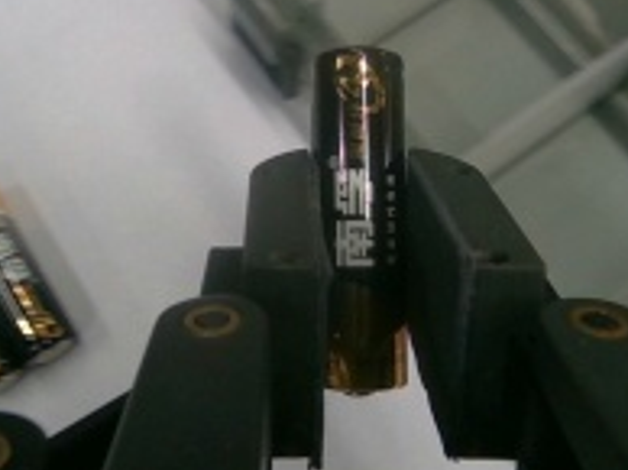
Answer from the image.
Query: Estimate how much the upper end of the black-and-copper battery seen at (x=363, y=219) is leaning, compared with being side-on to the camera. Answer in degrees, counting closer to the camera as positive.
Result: -6
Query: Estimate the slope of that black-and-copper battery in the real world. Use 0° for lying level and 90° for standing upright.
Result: 8 degrees
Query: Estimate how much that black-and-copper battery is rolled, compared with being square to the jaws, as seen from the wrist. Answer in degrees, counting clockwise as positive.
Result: -1
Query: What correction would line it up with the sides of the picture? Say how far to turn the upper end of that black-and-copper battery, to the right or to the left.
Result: Turn it 2 degrees right
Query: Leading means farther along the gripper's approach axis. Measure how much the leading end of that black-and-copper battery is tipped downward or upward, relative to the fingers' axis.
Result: 63 degrees up
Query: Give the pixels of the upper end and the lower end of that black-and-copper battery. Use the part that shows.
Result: (x=358, y=49) and (x=368, y=393)
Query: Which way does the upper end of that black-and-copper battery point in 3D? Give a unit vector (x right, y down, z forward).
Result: x=-0.02, y=-1.00, z=0.07
